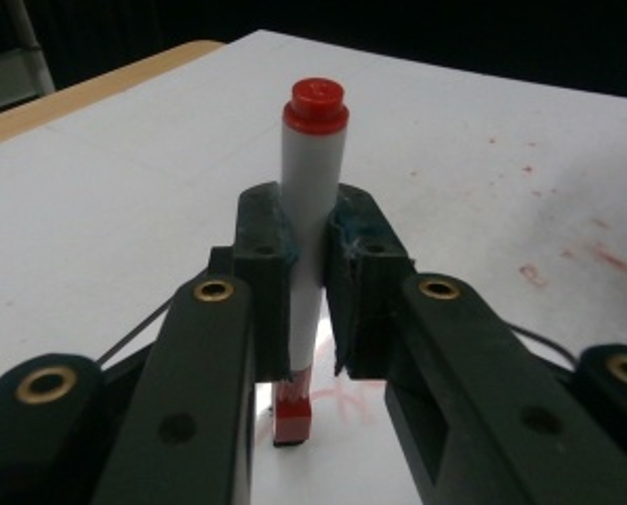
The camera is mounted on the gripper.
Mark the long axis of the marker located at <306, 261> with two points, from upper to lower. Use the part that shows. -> <318, 78> and <293, 446>
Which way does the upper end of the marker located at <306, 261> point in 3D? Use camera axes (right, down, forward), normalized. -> x=0.06, y=-0.85, z=-0.52
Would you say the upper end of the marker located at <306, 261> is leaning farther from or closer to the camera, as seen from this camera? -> closer
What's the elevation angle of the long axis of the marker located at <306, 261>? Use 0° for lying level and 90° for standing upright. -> 81°
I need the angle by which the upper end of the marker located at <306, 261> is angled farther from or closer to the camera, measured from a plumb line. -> 9° farther
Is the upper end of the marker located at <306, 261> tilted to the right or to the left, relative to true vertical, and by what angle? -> 2° right
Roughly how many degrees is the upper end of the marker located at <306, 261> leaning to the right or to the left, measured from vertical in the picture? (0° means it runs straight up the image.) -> 4° right
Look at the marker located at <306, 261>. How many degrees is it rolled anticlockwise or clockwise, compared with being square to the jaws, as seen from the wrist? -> 1° clockwise
